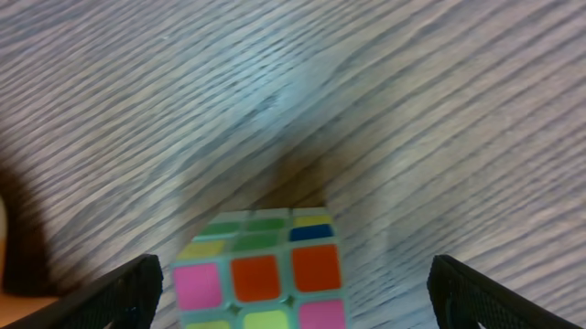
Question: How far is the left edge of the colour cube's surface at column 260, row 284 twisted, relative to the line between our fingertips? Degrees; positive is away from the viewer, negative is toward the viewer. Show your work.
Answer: Normal (right, down, forward): x=-0.01, y=0.04, z=-1.00
Line between the fingertips: x=1.00, y=0.01, z=0.00
Result: 1

